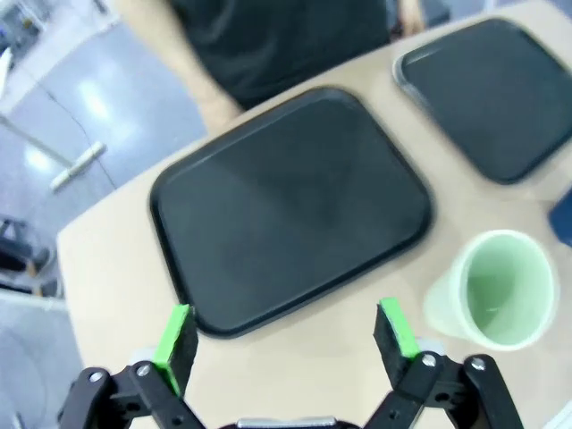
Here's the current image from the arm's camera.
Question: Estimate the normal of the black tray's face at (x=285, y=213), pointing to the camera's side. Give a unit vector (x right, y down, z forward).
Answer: [-0.18, -0.34, -0.92]

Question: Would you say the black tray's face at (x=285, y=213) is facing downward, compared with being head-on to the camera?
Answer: No

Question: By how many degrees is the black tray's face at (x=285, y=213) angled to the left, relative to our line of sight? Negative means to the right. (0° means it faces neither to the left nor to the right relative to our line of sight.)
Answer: 11

